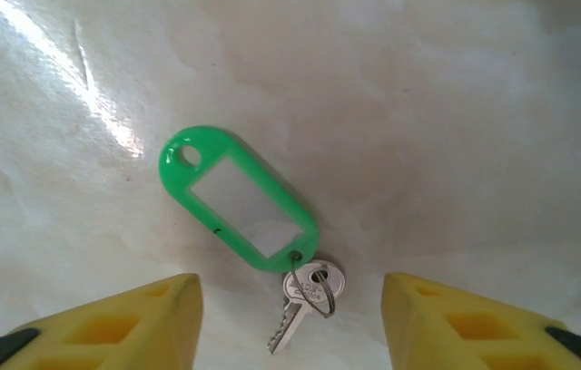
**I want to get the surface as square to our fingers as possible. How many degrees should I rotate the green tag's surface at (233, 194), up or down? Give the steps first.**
Normal (right, down, forward): [0.01, 0.51, -0.86]
Fingers: [0.00, -0.51, 0.86]
Result: 0°

